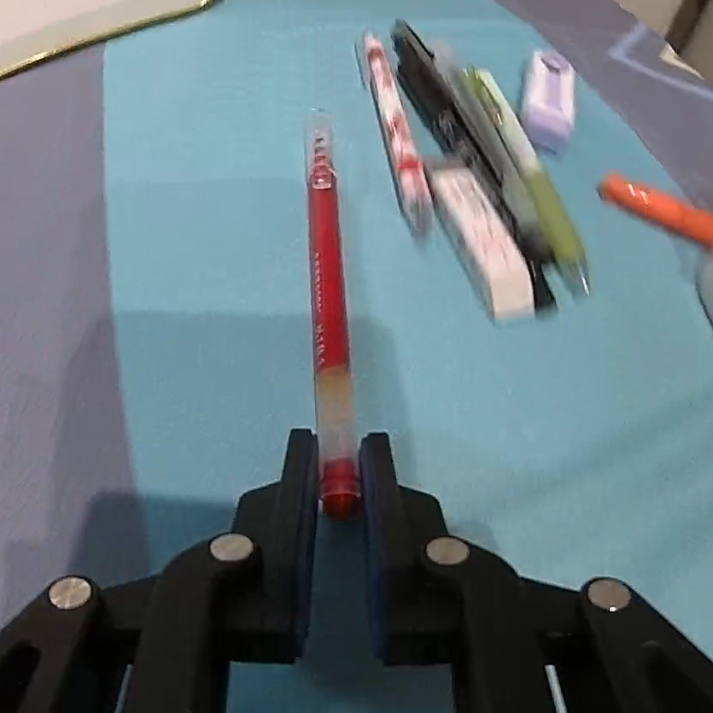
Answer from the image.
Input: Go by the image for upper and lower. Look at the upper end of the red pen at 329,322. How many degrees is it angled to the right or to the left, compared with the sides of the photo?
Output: 3 degrees left.
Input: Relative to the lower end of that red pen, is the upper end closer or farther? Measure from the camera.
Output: Farther.
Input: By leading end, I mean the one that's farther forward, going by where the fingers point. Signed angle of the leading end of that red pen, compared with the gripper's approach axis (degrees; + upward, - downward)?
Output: 41
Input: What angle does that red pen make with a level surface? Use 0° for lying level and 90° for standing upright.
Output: 2 degrees.
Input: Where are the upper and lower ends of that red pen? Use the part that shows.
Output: 318,125 and 341,519
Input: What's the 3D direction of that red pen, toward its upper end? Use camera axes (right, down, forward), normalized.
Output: [-0.08, -0.87, 0.49]
